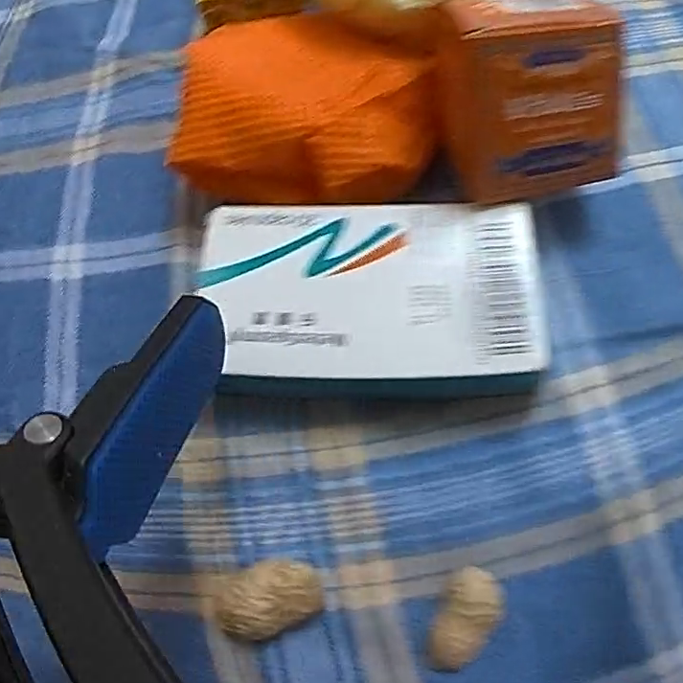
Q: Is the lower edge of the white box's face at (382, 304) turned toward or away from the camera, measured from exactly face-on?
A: toward
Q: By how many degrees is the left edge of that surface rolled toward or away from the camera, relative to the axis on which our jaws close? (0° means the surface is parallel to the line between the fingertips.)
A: 2 degrees toward
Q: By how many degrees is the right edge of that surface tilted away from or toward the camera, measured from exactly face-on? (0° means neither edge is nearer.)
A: 5 degrees toward
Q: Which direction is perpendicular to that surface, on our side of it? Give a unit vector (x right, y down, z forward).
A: (-0.14, -0.32, -0.94)
